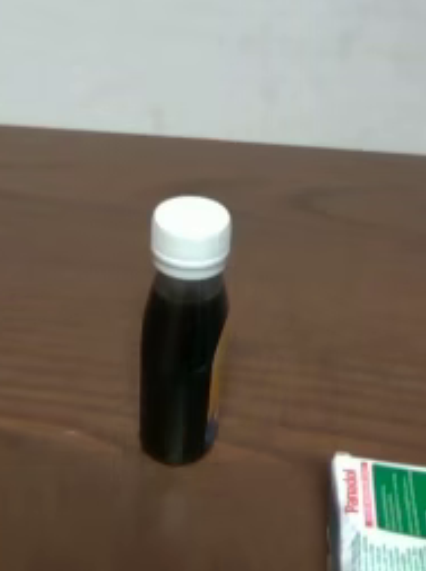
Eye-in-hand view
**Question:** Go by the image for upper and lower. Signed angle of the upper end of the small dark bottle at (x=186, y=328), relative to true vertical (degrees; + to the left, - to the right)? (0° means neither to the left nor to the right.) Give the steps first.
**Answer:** Ends: upper (x=198, y=197); lower (x=174, y=464)
Axis, lower to upper (right, down, forward): (0.09, -0.88, -0.47)
Up: (0.05, -0.83, -0.56)
Result: -3

